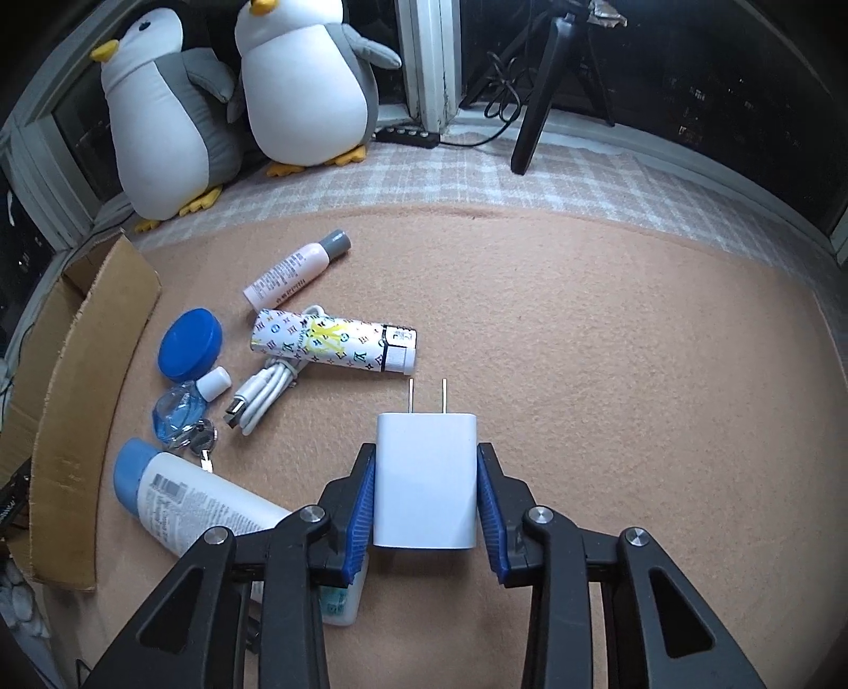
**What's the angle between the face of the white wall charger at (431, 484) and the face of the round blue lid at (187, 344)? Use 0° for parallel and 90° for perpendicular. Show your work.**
Normal (right, down, forward): [-0.03, -0.40, -0.91]
Other normal: [-0.03, -0.48, -0.87]
Result: 5 degrees

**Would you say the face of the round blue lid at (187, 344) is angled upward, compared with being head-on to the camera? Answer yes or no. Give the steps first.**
Normal (right, down, forward): [-0.03, -0.48, -0.87]
Result: yes

